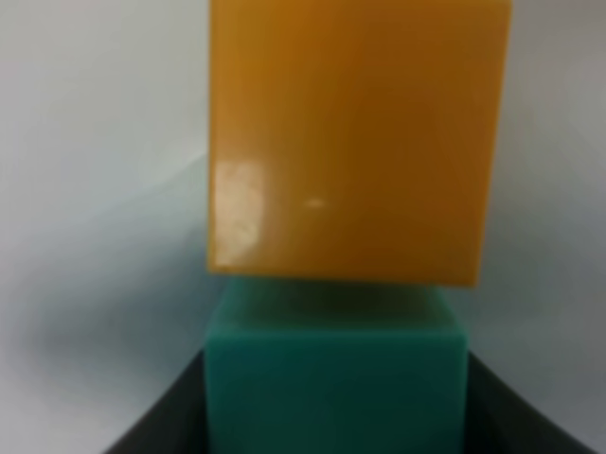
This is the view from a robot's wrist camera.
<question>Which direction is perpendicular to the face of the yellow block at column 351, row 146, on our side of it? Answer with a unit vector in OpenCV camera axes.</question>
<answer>(-0.04, 0.15, -0.99)</answer>
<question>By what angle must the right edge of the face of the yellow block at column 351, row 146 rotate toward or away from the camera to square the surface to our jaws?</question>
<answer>Turn it away from the camera by 3°.</answer>
